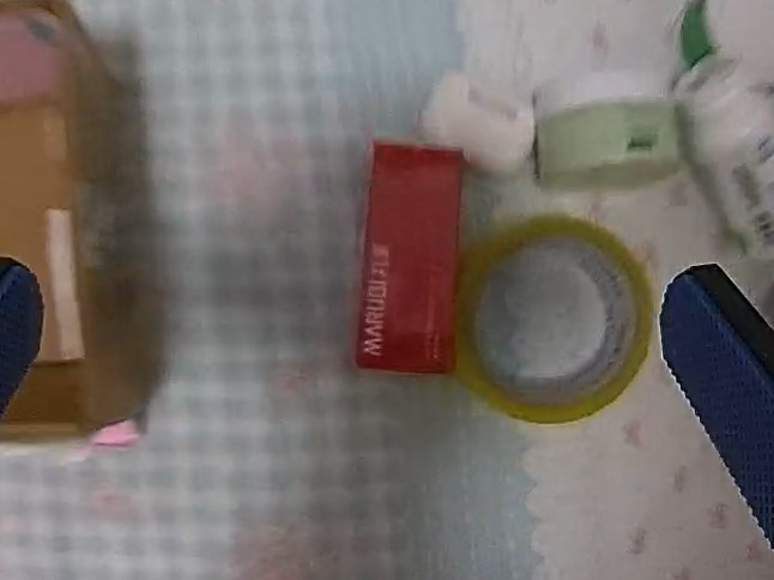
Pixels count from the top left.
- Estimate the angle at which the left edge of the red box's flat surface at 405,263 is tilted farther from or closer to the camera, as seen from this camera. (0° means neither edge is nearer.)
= closer by 5°
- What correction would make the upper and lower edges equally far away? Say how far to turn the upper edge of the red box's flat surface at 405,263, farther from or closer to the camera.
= turn it closer to the camera by 7°
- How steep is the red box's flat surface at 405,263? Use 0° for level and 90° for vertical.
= 4°
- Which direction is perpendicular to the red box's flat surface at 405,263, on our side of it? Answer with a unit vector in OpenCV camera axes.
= [0.06, -0.08, -0.99]
